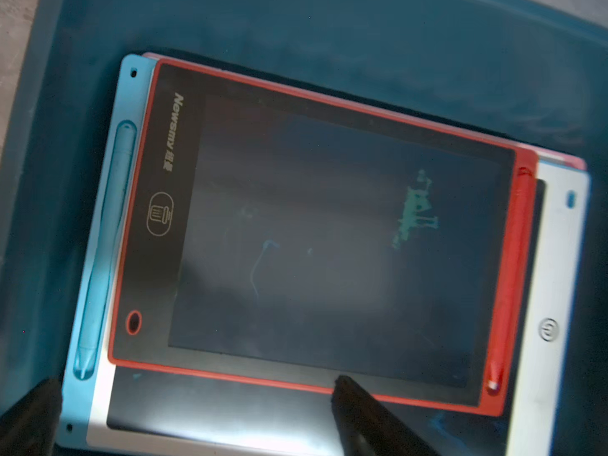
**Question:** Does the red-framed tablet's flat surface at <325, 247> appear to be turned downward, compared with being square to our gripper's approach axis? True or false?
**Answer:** False.

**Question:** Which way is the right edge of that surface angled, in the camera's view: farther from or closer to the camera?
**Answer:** Farther.

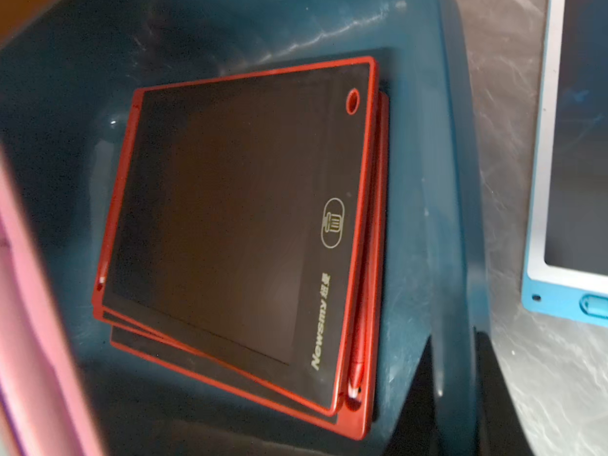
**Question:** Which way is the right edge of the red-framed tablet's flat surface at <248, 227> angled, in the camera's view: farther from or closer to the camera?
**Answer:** Closer.

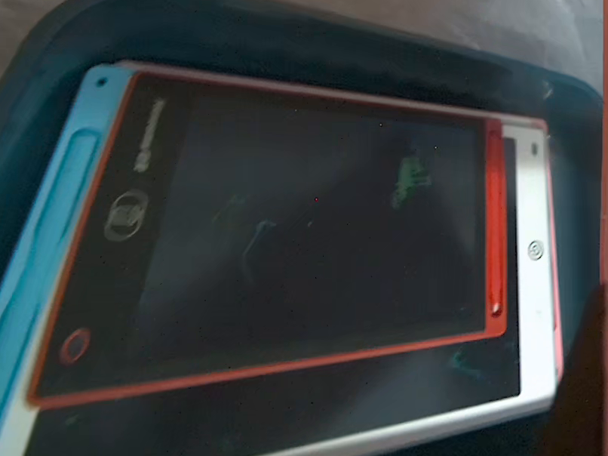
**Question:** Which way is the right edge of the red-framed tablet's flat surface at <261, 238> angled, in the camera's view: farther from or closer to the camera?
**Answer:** Farther.

